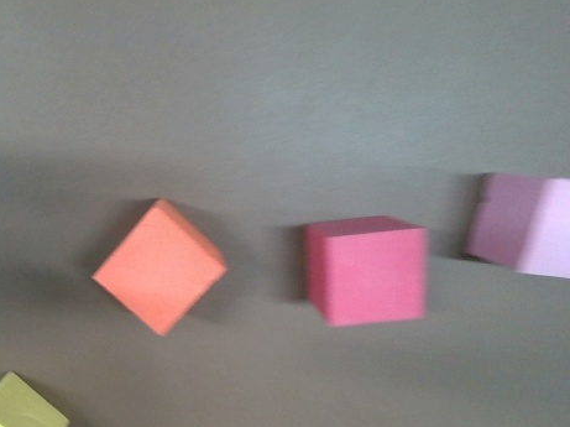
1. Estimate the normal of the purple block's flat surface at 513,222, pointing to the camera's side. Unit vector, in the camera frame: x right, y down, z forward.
[-0.97, -0.17, -0.20]
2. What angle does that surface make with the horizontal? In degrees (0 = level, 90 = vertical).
90°
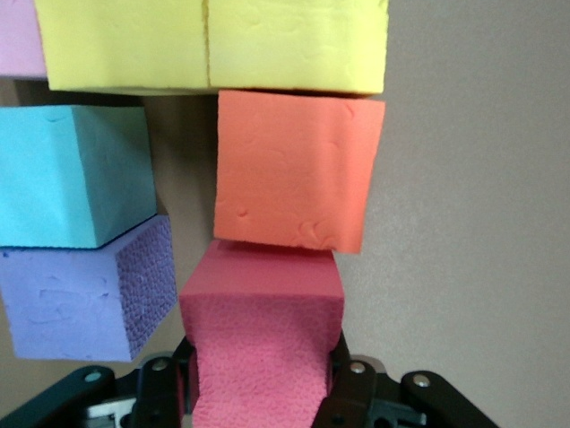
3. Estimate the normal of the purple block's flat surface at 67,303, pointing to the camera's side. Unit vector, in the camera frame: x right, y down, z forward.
[-0.10, 0.29, -0.95]
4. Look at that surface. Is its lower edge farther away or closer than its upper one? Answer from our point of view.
farther away
